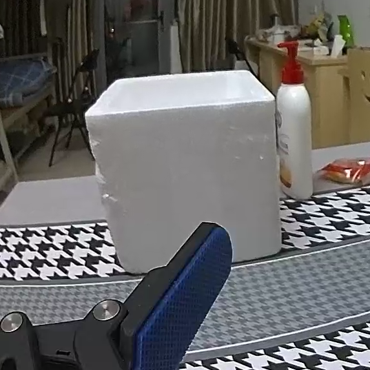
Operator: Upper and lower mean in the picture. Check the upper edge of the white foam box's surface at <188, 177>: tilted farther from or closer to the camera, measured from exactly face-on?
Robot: Closer
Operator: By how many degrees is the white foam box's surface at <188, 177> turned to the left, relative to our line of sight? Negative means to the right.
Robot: -1
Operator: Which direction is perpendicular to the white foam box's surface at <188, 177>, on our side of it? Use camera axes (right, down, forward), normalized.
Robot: (0.01, 0.41, -0.91)
